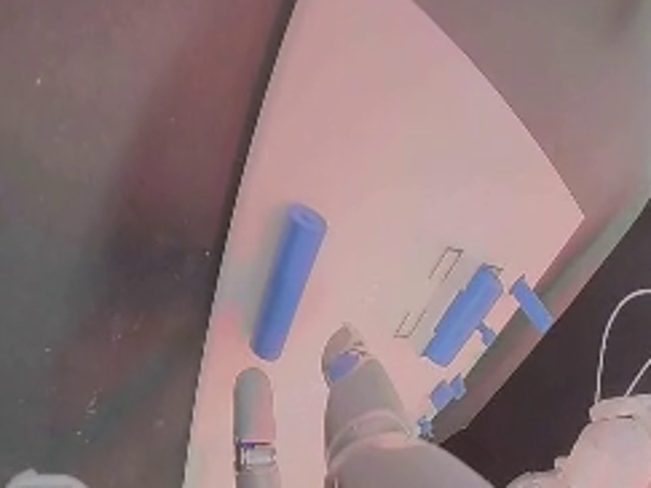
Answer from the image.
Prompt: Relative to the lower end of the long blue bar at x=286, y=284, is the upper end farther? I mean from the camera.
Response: no

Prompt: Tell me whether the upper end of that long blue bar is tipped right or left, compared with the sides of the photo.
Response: right

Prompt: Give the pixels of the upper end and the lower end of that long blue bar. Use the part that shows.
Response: x=312, y=209 and x=263, y=359

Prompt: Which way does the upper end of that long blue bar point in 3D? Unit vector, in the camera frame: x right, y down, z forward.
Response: [0.39, -0.83, -0.40]

